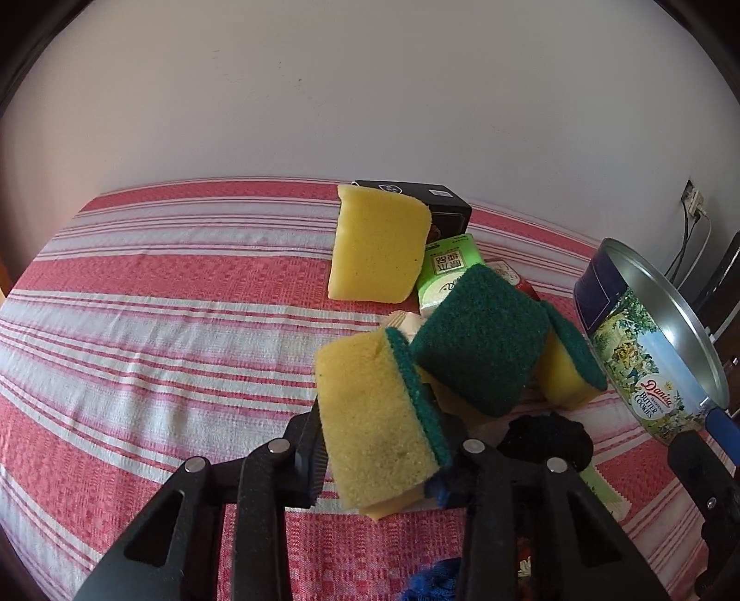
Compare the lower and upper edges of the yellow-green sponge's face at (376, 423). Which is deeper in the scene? Upper
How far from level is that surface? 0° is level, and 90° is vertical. 13 degrees
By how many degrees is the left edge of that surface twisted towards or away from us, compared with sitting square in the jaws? Away by 6 degrees
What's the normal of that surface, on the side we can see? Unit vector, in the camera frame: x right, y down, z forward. x=-0.10, y=-0.71, z=-0.70
